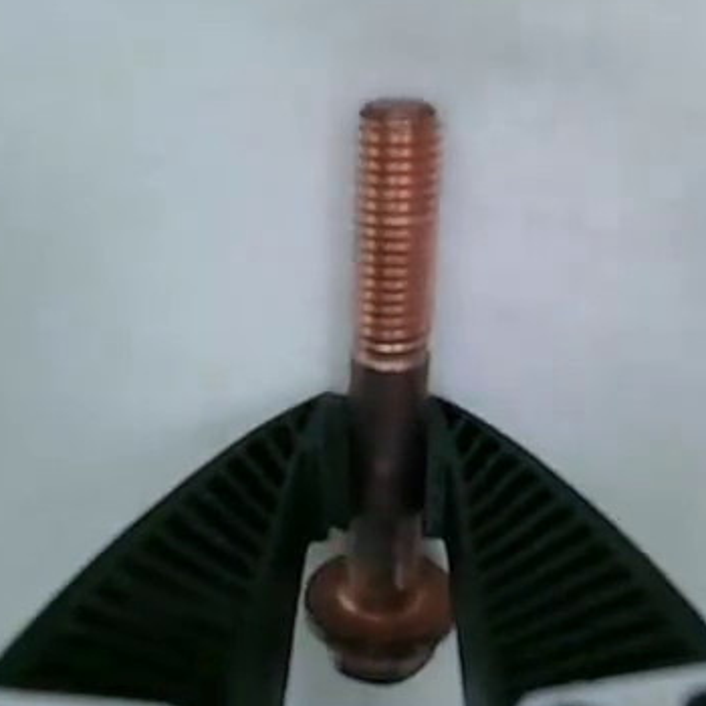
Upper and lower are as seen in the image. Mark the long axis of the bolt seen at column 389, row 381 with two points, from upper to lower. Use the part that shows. column 400, row 99 and column 377, row 682
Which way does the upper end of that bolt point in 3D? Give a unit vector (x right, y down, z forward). (0.02, -0.92, -0.39)
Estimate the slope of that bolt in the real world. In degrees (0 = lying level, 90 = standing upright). 3°
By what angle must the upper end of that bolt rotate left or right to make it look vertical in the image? turn it 2° left
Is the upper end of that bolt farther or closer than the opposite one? closer
